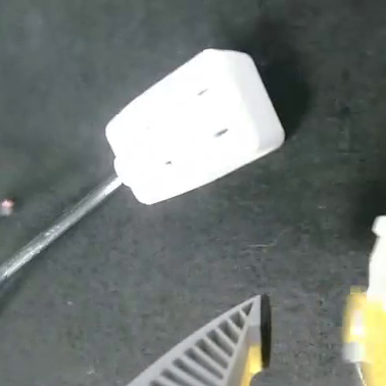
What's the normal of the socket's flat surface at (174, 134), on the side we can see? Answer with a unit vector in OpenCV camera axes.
x=-0.56, y=0.19, z=-0.81
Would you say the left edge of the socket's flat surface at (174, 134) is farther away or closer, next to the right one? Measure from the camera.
farther away
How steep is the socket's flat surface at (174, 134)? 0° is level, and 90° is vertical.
3°
